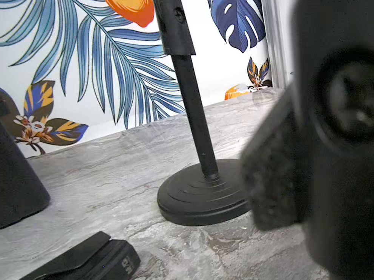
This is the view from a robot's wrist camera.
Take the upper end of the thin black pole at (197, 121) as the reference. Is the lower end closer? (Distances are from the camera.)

No

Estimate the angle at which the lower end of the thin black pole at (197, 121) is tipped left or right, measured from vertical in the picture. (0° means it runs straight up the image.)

Right by 14°

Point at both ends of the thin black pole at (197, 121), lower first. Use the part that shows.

(211, 178) and (181, 54)

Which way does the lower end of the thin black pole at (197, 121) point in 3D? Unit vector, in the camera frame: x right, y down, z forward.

(0.19, 0.95, 0.24)

